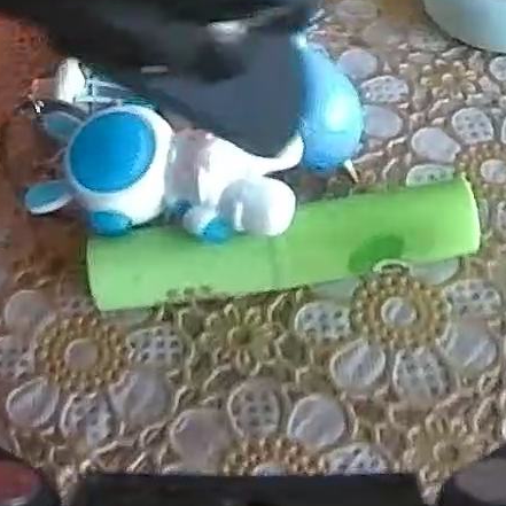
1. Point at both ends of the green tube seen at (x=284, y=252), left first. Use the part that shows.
(x=90, y=287) and (x=477, y=208)
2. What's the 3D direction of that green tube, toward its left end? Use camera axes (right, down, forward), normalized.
(-0.98, 0.20, 0.03)
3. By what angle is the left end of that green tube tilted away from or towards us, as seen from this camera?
0°.
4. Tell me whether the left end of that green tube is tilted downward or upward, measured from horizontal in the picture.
Downward.
